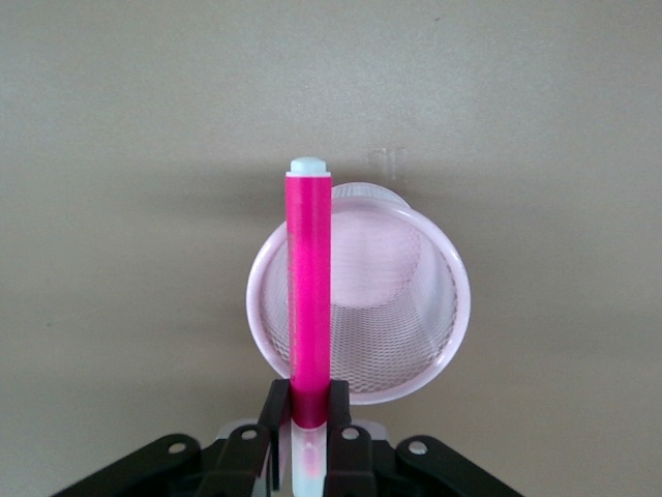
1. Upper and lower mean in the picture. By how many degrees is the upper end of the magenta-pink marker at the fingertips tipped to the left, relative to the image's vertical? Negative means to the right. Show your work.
Ends: upper (310,157); lower (309,496)
Result: 0
